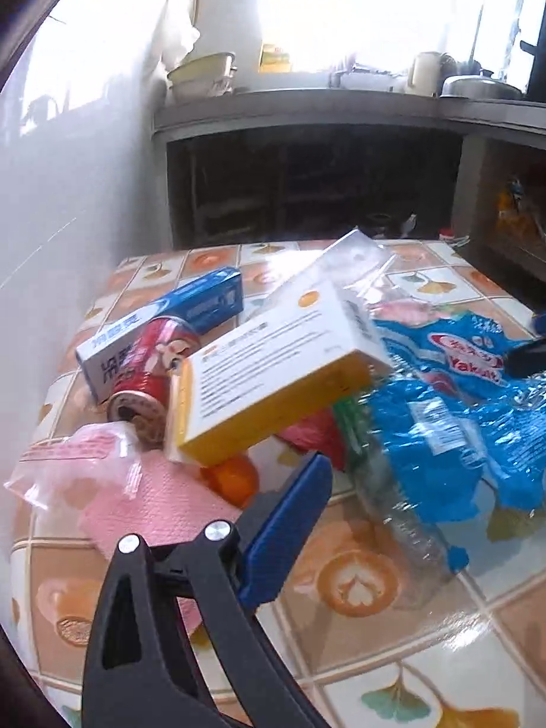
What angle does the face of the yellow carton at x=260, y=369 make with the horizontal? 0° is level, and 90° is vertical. 22°
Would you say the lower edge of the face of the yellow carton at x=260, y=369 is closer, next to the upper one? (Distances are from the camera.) Yes
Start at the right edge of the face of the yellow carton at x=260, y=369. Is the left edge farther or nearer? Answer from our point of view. Farther
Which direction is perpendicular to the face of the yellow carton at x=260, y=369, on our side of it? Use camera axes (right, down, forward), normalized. (-0.50, -0.61, -0.61)
